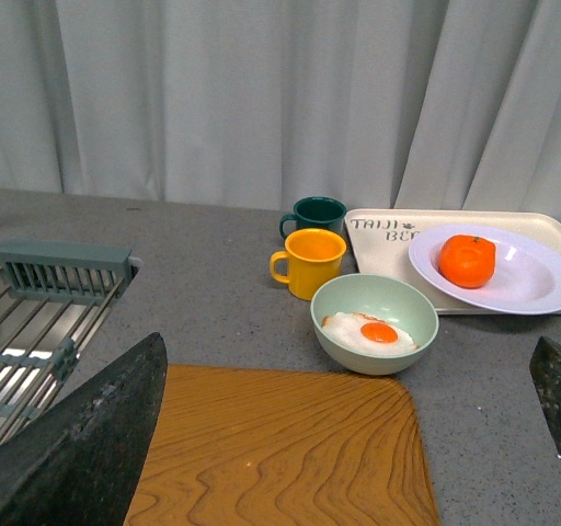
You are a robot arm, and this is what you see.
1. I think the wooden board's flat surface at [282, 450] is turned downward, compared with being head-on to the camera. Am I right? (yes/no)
No
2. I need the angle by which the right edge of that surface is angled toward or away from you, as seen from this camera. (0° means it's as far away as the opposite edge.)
Away by 1°
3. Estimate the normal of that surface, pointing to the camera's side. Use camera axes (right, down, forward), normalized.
[0.02, -0.83, -0.55]
